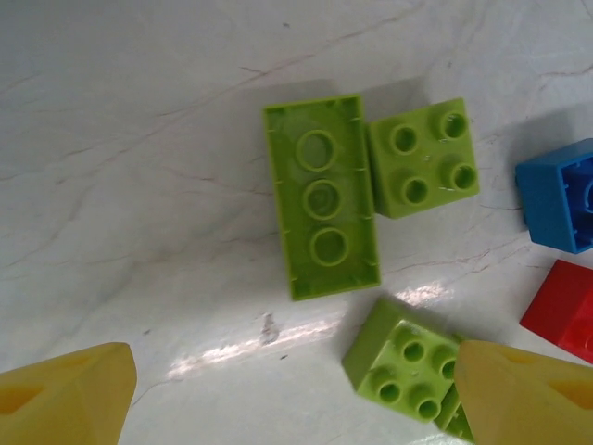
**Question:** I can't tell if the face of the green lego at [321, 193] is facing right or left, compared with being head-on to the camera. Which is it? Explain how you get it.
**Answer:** Normal (right, down, forward): (0.08, 0.14, -0.99)
Result: Right

